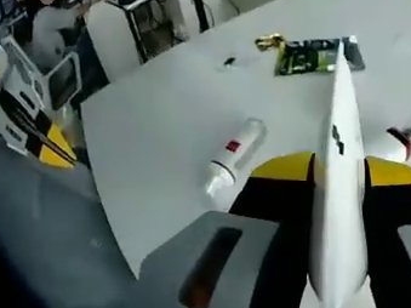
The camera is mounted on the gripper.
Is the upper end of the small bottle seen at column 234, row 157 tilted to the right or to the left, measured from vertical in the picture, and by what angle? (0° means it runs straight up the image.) Right by 36 degrees.
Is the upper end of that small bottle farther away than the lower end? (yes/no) Yes.
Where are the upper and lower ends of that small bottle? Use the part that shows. column 261, row 120 and column 207, row 194
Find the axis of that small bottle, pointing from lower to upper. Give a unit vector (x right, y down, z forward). [0.62, -0.75, 0.24]
